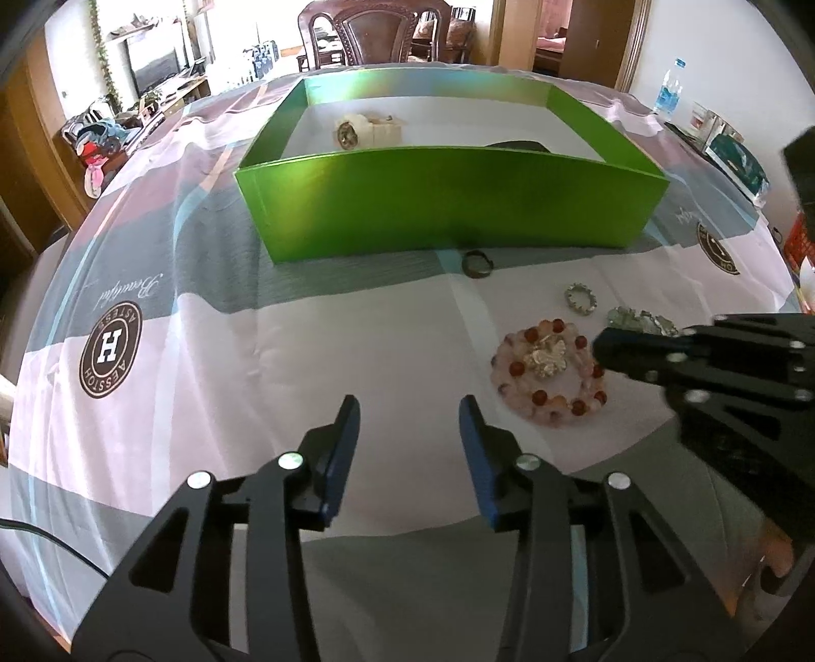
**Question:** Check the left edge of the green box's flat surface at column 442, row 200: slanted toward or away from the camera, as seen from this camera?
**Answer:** Toward the camera

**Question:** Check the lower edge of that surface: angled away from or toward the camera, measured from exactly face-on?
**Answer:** Away from the camera

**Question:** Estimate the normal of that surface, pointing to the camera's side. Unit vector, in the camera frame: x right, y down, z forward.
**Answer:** [0.10, 0.87, -0.49]

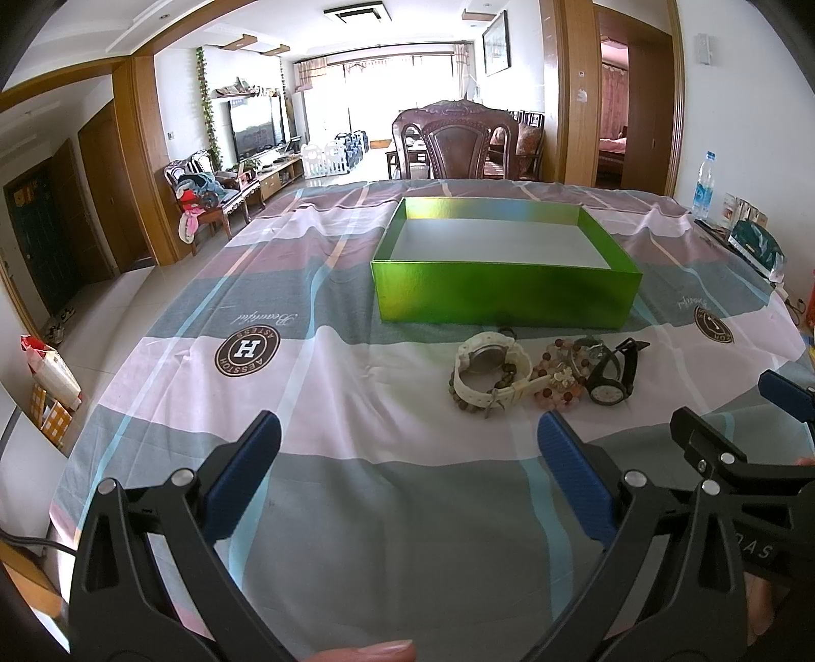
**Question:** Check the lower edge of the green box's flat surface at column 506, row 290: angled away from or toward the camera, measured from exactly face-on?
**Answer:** Away from the camera

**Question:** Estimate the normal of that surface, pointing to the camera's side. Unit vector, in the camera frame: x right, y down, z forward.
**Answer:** [-0.13, 0.67, -0.73]

